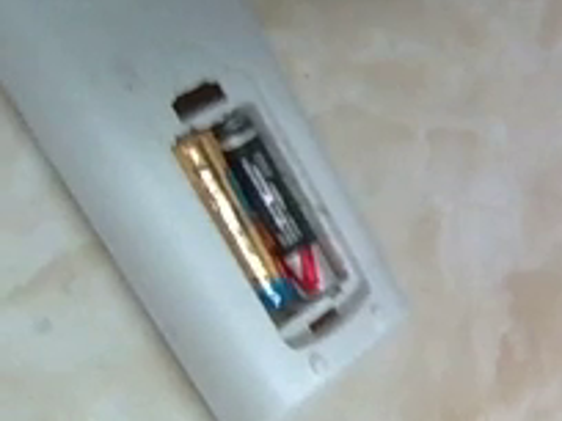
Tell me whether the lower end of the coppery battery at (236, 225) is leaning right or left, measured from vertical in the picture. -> right
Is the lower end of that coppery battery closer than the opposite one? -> no
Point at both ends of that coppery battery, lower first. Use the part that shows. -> (286, 312) and (184, 135)
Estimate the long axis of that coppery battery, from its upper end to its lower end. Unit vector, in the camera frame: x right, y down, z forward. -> x=0.44, y=0.88, z=0.21
